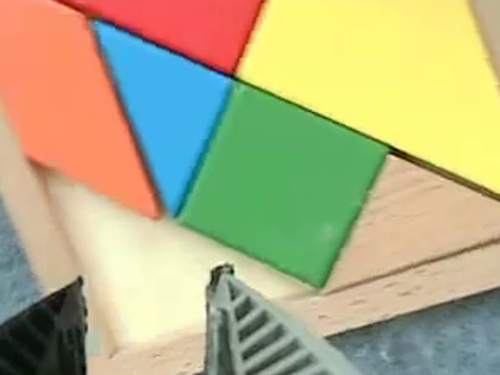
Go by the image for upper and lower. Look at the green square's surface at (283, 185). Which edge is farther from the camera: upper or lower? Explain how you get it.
Normal (right, down, forward): x=-0.02, y=0.17, z=-0.99
Result: lower

